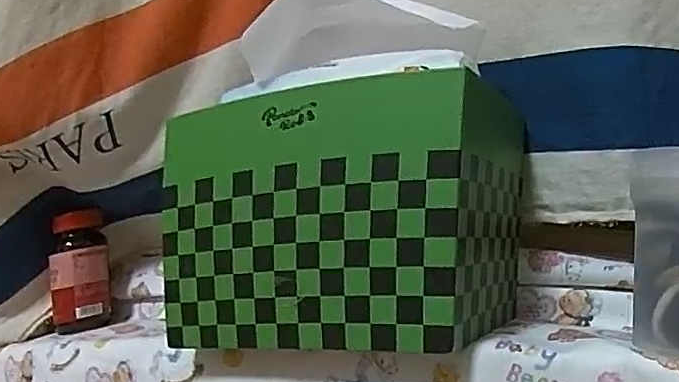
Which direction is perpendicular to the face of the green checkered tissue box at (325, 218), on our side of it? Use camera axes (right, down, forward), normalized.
x=-0.48, y=-0.05, z=-0.88
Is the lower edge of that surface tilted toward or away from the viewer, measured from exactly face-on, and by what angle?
1 deg toward the viewer
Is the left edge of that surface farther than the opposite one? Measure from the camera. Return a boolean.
true
